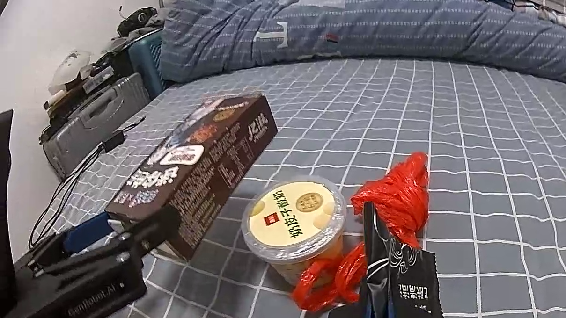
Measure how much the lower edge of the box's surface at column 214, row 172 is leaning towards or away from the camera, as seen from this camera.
2° towards the camera.
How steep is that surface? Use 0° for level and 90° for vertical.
82°.
